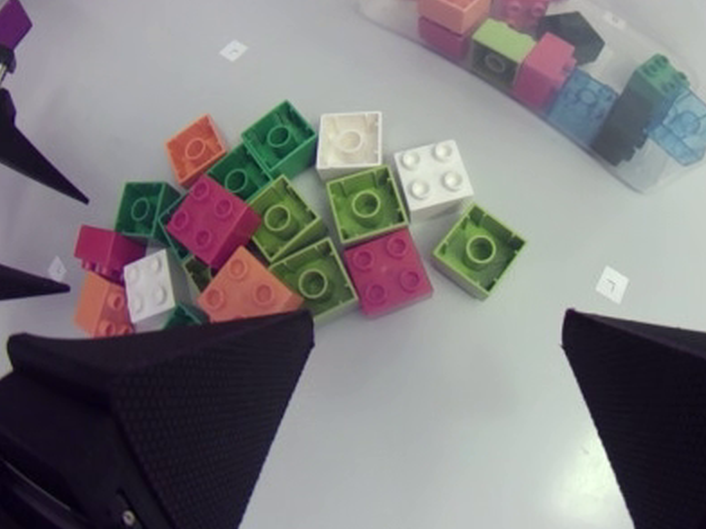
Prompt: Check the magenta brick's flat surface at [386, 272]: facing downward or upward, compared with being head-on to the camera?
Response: up

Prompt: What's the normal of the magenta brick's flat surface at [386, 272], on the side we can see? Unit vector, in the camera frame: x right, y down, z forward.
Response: x=-0.16, y=-0.24, z=-0.96

